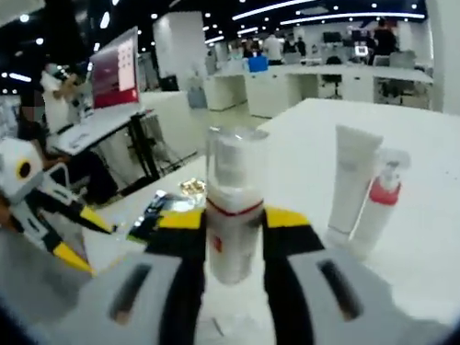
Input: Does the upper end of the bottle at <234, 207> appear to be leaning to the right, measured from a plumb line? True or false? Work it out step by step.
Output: Ends: upper <238, 128>; lower <229, 284>
Axis, lower to upper (right, down, forward): x=0.04, y=-0.91, z=-0.41
Up: x=-0.16, y=-0.82, z=-0.54
Result: True
